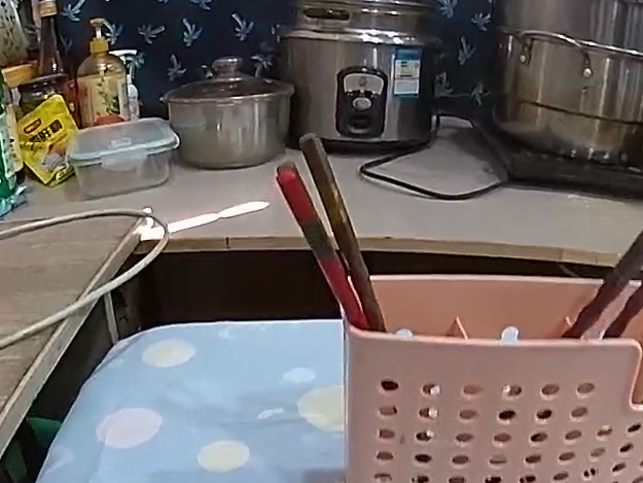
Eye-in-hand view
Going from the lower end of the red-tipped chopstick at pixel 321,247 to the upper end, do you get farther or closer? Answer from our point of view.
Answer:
closer
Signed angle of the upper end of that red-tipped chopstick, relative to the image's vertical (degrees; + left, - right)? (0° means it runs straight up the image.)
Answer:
26
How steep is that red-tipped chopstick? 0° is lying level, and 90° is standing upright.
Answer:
66°
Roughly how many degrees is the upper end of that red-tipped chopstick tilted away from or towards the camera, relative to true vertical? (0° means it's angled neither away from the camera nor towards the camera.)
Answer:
towards the camera by 14°
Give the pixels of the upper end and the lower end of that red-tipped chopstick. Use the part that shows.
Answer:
281,164 and 361,330
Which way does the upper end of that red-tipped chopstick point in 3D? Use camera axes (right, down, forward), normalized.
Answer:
[-0.36, -0.75, -0.56]
